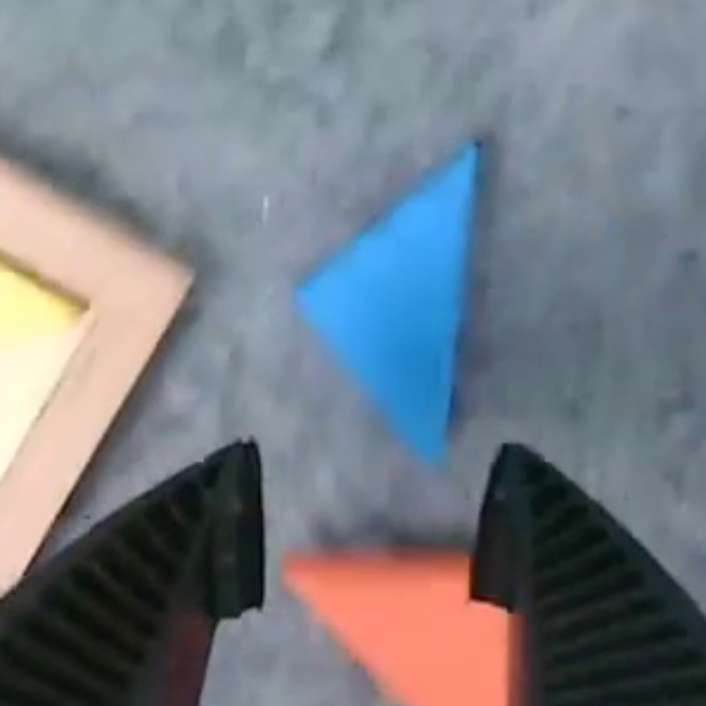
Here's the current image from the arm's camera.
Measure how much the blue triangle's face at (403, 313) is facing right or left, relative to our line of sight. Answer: Right by 6°
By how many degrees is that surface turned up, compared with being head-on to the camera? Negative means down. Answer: -10
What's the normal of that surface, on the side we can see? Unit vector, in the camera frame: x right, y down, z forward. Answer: (0.06, 0.20, -0.98)
